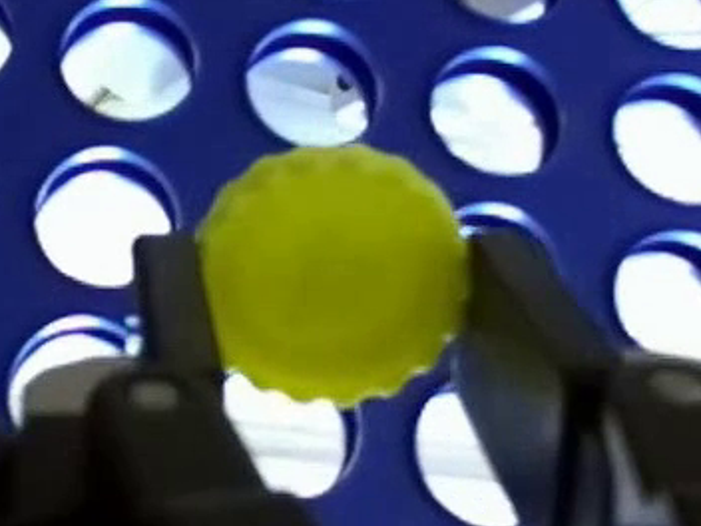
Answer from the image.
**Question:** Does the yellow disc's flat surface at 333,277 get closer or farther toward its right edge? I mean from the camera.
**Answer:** Farther

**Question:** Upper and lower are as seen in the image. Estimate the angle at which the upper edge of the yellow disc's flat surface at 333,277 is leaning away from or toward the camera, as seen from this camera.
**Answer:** Away from the camera by 1 degree

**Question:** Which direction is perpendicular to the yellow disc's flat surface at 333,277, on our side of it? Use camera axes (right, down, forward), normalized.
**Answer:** [0.19, -0.02, -0.98]

